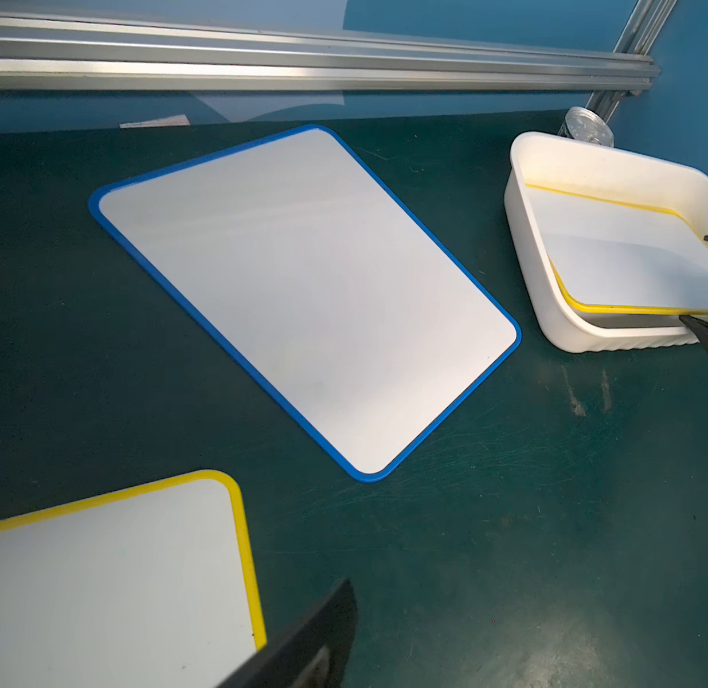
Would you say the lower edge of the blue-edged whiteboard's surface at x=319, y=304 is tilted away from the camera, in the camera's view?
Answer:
no
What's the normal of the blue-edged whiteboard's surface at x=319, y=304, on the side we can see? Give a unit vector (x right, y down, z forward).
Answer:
x=0.01, y=-0.42, z=-0.91
